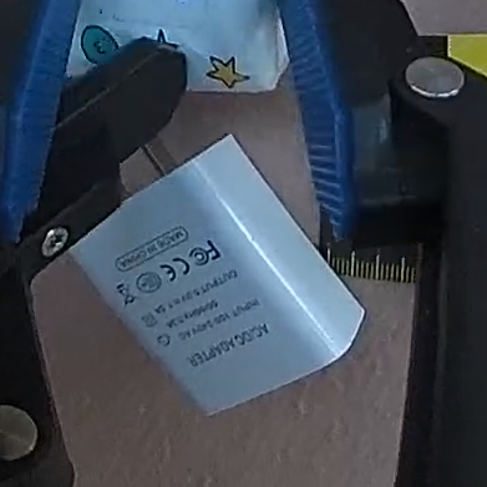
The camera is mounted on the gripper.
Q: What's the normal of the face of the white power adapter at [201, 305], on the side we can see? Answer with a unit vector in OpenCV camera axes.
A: x=-0.29, y=0.36, z=-0.89
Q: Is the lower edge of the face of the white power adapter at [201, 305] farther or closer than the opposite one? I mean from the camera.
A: Farther
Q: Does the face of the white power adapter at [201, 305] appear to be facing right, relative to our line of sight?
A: No
